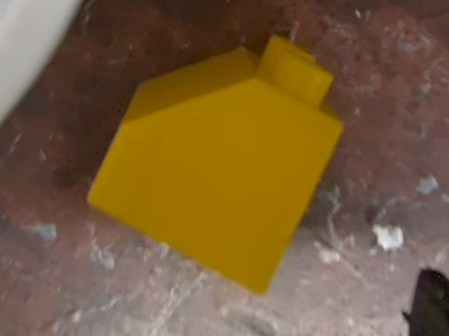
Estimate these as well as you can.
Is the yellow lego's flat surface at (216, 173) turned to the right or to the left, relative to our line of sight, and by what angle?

To the right by 3°.

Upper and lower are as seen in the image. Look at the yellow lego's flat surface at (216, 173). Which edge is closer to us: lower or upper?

The upper edge.

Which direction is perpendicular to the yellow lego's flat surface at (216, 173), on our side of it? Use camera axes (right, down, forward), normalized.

[0.07, 0.32, -0.95]

